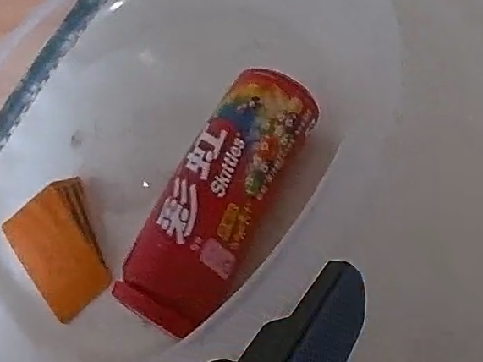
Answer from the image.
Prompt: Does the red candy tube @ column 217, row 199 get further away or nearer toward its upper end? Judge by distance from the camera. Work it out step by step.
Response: Ends: upper column 291, row 77; lower column 155, row 326
Axis, lower to upper (right, down, forward): x=0.48, y=-0.80, z=0.34
Result: Further away.

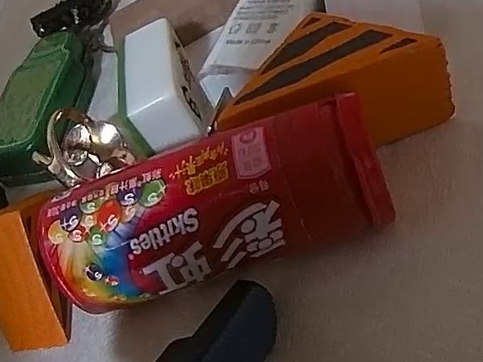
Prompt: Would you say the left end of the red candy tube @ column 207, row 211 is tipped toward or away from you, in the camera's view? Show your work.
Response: Ends: left column 44, row 272; right column 375, row 151
Axis, right to left (right, down, forward): x=-0.91, y=0.32, z=0.25
Result: Away.

